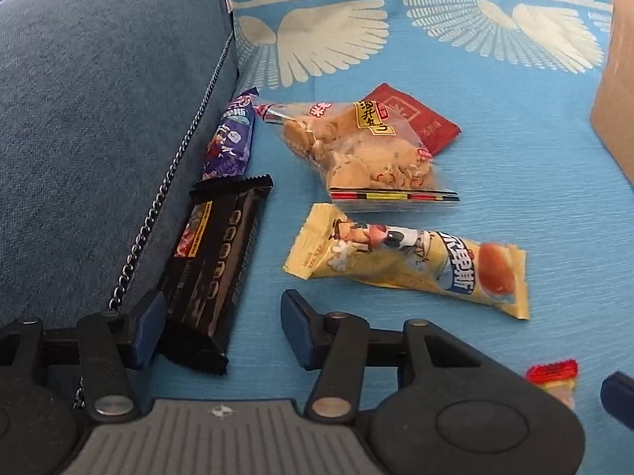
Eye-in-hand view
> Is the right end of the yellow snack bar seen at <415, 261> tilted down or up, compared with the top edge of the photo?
down
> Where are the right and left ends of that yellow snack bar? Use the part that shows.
<536, 284> and <290, 236>
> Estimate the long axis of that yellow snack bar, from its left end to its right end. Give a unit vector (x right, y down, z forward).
x=0.98, y=0.20, z=-0.06
